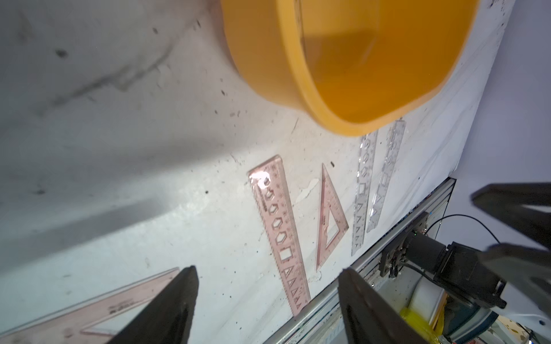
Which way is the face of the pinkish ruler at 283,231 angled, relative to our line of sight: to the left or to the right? Right.
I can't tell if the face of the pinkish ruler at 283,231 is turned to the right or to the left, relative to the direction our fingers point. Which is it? Right.
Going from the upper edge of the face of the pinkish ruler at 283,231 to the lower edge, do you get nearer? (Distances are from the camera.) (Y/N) N
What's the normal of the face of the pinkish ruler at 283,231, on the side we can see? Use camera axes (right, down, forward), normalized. x=0.59, y=0.32, z=-0.74
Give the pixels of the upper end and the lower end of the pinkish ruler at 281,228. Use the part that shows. 263,158 and 302,314
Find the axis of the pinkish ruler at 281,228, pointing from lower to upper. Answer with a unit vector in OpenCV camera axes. x=-0.20, y=-0.83, z=-0.51
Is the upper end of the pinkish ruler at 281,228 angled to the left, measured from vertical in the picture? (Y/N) Y
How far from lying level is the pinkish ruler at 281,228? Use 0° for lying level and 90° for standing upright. 0°.
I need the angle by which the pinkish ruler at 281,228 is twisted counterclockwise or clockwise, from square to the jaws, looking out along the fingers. CCW by 12°.
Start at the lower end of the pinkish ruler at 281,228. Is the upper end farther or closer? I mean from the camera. Closer.
